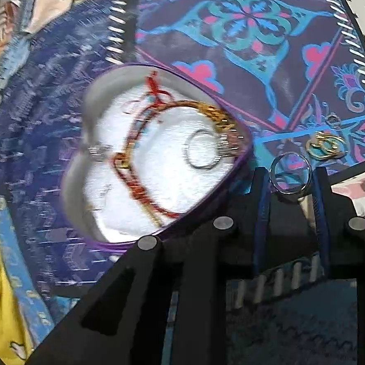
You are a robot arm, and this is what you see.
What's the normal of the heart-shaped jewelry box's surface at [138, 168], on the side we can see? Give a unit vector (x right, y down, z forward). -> (-0.09, -0.24, -0.97)
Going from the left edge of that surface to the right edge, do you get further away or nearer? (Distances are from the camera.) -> nearer
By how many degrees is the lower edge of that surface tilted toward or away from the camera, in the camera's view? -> toward the camera by 18°
